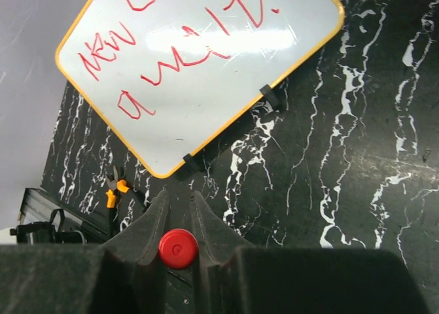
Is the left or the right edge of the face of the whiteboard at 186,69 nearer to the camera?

right

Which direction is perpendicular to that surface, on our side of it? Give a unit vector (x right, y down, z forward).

(-0.20, 0.29, -0.93)

